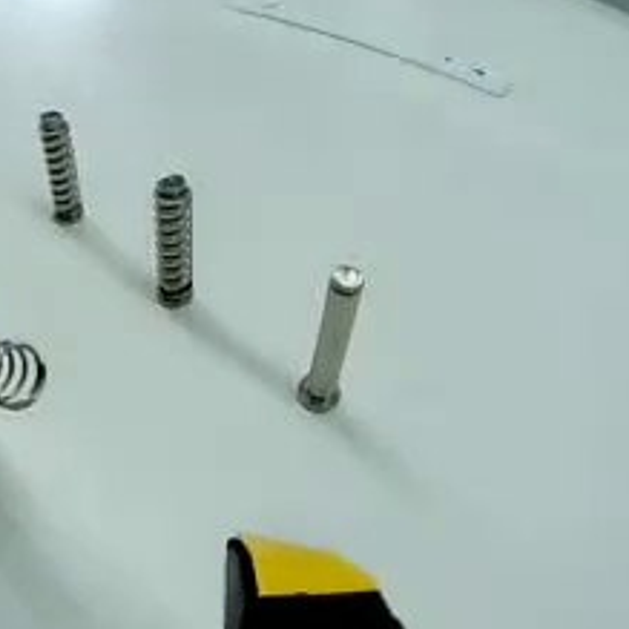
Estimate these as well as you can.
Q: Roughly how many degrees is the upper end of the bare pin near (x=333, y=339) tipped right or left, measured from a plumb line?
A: Left by 1°.
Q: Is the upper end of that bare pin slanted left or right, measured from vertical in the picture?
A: Right.
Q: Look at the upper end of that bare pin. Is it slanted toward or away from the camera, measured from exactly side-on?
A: Toward.
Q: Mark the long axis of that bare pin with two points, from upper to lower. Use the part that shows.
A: (x=349, y=265) and (x=314, y=412)
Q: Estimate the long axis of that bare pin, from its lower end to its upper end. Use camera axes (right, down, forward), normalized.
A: x=0.14, y=-0.71, z=-0.69
